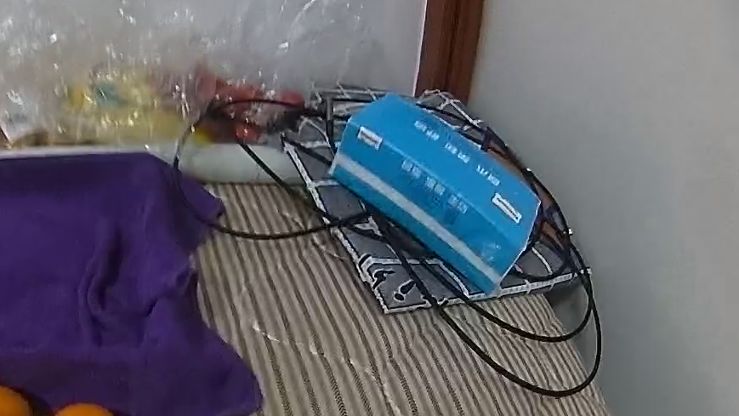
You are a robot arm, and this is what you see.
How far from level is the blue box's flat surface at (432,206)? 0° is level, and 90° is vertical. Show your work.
Normal (right, down, forward): [-0.45, 0.42, -0.79]
Up: [0.26, -0.82, -0.51]
Result: 86°.
